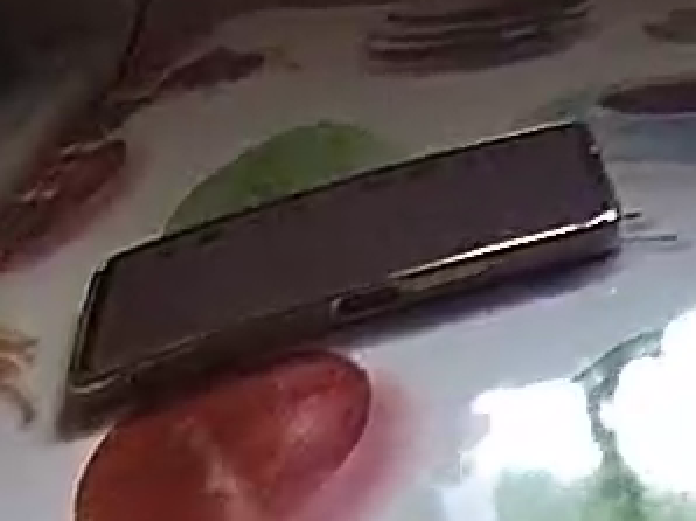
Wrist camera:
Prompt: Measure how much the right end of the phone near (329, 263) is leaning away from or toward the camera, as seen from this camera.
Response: toward the camera by 4 degrees

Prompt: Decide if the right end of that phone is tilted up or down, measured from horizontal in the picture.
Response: up

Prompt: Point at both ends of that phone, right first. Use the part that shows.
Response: (615, 181) and (52, 368)

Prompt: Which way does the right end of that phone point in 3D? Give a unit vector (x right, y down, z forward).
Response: (0.97, -0.25, -0.05)

